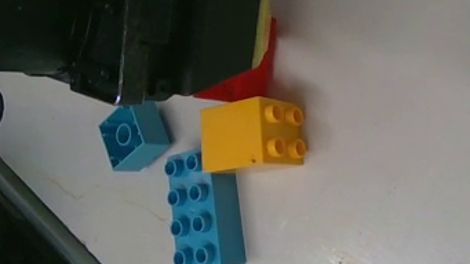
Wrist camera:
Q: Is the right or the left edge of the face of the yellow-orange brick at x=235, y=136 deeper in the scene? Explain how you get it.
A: Normal (right, down, forward): (-0.67, -0.07, -0.74)
Result: left
